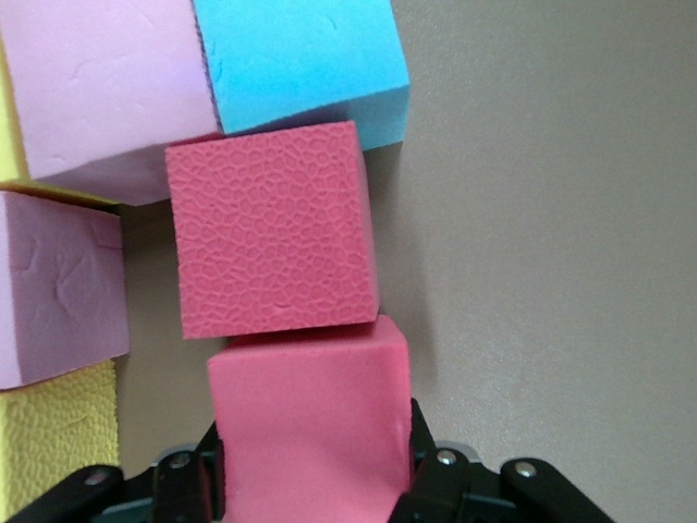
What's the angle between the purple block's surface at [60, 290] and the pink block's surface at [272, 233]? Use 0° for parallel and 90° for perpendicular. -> 90 degrees
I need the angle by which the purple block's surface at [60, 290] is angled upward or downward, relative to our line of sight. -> 5 degrees up
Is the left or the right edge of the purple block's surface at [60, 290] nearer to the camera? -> Left
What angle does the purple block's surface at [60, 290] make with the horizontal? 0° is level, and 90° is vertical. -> 90 degrees
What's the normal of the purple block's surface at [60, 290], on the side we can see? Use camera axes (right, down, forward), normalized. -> (0.99, -0.08, -0.08)
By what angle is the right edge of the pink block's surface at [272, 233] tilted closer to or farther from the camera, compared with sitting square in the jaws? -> 4 degrees closer
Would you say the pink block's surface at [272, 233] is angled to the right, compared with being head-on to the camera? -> No
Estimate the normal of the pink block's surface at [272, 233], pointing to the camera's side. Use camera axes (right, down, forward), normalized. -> (-0.07, -0.04, -1.00)
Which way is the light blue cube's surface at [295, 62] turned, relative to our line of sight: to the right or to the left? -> Left
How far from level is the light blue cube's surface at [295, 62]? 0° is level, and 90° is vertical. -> 2 degrees
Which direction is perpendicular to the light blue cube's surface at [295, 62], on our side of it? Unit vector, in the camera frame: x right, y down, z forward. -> (-0.09, 0.00, -1.00)
